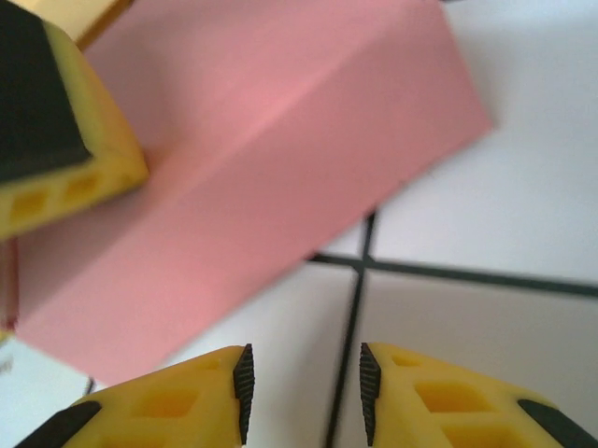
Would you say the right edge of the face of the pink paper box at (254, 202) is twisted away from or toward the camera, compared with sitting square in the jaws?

away

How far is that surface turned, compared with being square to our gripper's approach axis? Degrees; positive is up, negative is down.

-10

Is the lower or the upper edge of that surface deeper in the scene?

lower

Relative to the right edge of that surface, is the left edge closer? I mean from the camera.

yep

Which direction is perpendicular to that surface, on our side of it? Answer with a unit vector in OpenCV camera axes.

[0.22, 0.57, -0.79]

